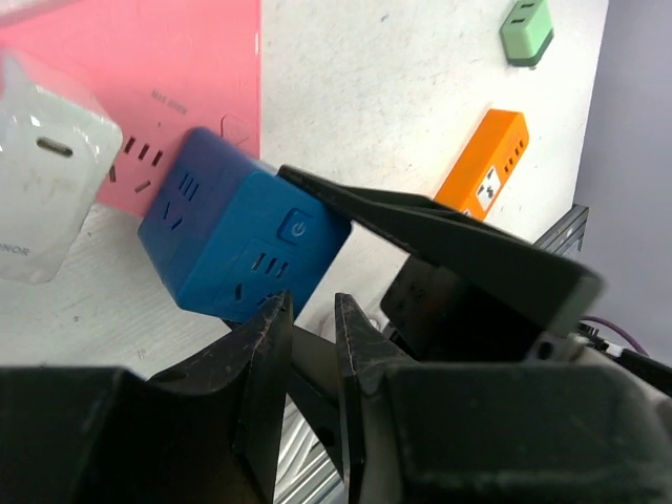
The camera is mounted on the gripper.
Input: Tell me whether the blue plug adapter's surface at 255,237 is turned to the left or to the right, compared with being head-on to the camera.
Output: To the right.
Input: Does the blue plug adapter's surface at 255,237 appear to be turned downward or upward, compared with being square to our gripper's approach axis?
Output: Upward.
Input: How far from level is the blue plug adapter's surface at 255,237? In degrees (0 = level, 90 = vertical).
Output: 9 deg.
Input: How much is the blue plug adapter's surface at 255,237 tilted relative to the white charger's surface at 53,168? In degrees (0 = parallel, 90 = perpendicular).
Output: 5 deg.
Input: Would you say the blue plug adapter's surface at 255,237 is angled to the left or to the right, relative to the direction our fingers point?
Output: To the right.
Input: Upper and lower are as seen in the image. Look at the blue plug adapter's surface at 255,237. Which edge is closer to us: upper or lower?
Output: The upper edge.
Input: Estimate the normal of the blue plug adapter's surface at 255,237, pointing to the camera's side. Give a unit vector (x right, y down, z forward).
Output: (0.55, 0.43, -0.71)
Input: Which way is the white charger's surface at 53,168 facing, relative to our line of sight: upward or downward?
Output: Downward.
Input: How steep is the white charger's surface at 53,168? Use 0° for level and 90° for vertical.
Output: 7 deg.
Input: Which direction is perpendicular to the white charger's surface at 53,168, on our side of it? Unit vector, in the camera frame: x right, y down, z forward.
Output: (0.61, 0.44, -0.66)
